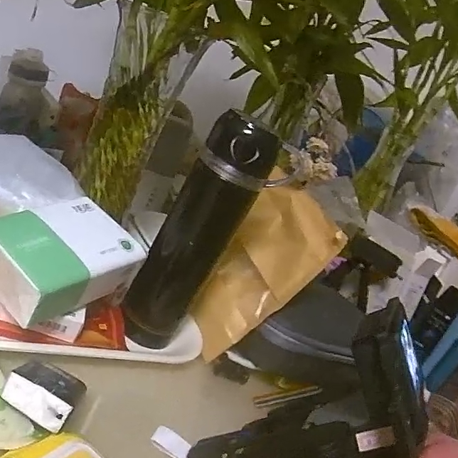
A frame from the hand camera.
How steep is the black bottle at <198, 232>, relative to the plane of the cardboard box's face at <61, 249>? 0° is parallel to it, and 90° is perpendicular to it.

80°

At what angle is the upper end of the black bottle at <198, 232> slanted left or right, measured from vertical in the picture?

30° right

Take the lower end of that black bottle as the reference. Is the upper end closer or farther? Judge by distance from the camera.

closer

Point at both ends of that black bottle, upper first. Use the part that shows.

<258, 122> and <133, 340>

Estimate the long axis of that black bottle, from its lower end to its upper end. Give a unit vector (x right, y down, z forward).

(0.50, -0.81, -0.31)

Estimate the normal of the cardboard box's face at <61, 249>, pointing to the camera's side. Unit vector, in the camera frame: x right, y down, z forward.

(0.52, -0.72, -0.46)

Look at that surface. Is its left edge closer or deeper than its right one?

closer

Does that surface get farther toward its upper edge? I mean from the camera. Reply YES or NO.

YES

